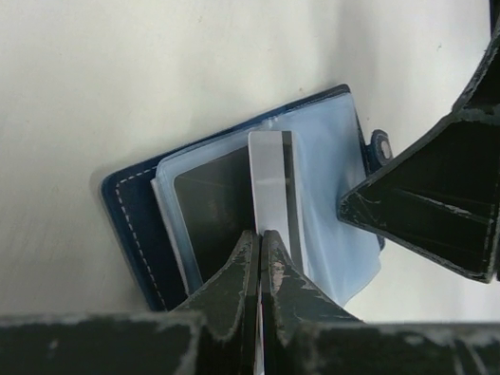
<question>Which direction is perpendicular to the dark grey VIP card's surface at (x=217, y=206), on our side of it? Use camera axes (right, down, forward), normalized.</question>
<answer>x=0.72, y=-0.11, z=-0.68</answer>
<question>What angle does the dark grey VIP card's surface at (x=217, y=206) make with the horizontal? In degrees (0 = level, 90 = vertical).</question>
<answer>2 deg</answer>
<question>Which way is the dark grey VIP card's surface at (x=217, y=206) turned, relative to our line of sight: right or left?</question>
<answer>right</answer>
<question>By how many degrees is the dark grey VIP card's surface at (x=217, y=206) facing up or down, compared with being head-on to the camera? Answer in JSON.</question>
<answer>{"direction": "up", "degrees": 6}</answer>
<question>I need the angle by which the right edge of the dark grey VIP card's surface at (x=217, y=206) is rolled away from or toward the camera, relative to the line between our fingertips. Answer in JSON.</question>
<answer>{"direction": "away", "degrees": 49}</answer>
